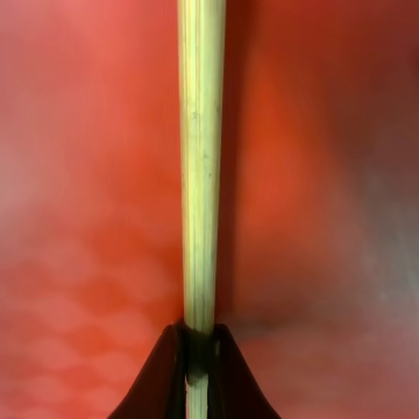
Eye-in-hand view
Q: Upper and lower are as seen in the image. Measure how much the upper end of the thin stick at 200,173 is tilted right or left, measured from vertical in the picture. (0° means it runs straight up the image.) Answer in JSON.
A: {"direction": "right", "degrees": 1}
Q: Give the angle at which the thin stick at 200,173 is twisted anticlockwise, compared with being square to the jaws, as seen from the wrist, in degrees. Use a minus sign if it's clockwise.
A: 0
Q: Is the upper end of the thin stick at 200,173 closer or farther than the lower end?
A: closer
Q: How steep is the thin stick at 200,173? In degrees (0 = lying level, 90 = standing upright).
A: 2 degrees
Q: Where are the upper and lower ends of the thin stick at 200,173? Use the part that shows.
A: 202,0 and 198,334
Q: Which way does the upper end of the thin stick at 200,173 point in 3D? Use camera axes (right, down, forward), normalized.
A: x=0.02, y=-0.88, z=-0.47
